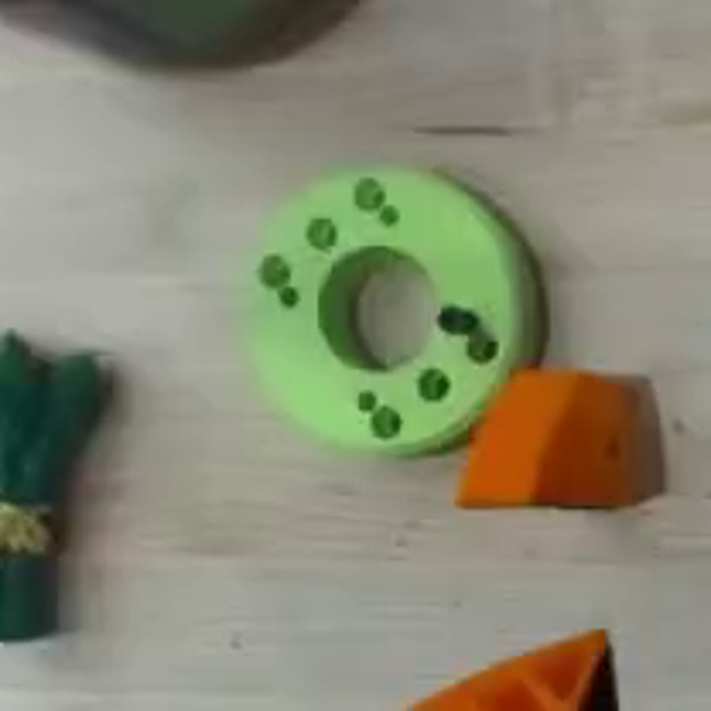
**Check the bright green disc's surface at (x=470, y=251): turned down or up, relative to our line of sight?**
Up.

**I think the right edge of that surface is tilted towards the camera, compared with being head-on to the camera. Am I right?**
Yes.

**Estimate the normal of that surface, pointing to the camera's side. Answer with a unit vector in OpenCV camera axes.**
[-0.46, -0.10, -0.88]

